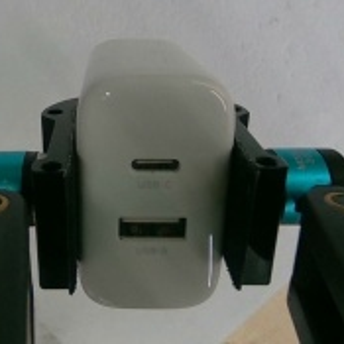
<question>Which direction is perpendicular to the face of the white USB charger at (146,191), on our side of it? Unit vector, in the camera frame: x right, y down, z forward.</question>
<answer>x=0.17, y=0.40, z=-0.90</answer>
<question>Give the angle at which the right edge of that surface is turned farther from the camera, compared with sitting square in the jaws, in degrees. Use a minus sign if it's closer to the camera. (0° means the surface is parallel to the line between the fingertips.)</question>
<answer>0</answer>
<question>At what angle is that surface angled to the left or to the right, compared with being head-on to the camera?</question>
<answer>7° right</answer>
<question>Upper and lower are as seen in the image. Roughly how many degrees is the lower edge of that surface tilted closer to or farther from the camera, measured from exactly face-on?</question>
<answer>27° farther</answer>
